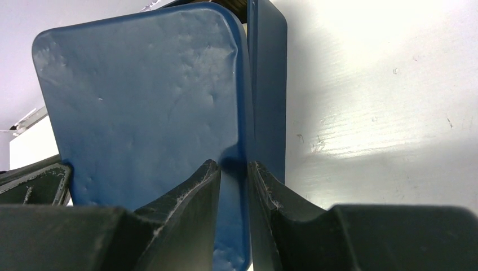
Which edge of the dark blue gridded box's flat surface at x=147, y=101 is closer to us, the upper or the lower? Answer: upper
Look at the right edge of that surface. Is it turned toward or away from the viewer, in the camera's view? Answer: toward
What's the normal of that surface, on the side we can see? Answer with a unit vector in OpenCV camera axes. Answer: (-0.36, 0.22, -0.91)
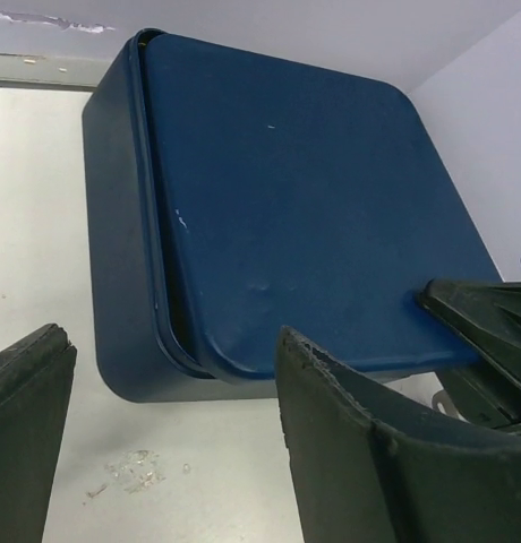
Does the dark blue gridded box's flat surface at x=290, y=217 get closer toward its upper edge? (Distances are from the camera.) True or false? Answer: false
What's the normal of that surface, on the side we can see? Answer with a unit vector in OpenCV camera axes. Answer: (0.50, -0.45, -0.74)
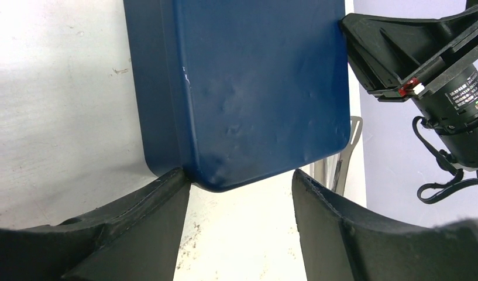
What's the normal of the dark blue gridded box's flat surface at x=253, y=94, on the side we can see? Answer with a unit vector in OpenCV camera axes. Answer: (0.60, -0.01, -0.80)
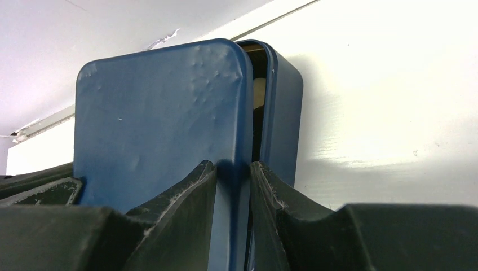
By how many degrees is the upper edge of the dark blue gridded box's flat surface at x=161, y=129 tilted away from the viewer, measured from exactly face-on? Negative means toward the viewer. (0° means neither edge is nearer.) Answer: 6
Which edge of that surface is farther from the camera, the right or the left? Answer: left
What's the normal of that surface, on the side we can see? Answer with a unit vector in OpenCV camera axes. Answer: (-0.50, -0.05, -0.87)
